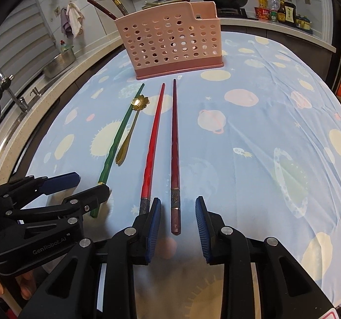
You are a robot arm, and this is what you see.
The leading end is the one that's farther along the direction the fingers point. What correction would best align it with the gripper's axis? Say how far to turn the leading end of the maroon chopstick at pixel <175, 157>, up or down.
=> turn it down by 44 degrees
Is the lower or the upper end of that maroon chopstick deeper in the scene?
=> upper
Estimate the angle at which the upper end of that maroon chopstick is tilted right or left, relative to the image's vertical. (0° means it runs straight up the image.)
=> left by 1 degree
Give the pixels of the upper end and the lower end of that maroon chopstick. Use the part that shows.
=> <174, 79> and <176, 235>
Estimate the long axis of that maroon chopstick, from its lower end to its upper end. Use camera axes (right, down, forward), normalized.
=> (0.01, -0.83, 0.55)
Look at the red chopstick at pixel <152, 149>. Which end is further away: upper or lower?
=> upper
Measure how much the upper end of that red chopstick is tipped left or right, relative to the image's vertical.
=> right by 9 degrees
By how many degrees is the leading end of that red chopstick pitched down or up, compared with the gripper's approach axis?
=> up by 44 degrees
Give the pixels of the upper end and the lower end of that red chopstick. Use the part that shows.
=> <164, 83> and <143, 215>
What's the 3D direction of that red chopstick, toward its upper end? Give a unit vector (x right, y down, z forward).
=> (0.05, -0.84, 0.54)
